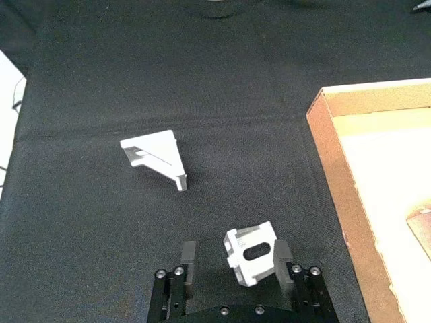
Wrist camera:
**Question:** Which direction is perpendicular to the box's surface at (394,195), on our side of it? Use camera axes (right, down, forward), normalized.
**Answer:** x=0.05, y=-0.41, z=-0.91

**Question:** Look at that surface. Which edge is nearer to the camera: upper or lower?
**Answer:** the lower edge

